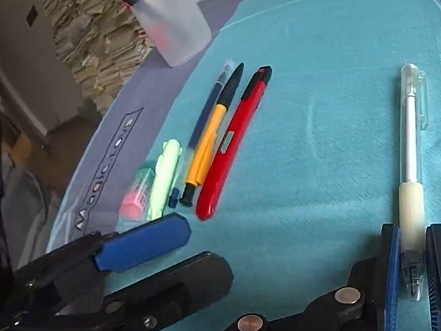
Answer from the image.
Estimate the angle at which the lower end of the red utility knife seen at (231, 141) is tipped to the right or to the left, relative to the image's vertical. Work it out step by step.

Ends: lower (201, 219); upper (268, 65)
Result: to the left by 23°

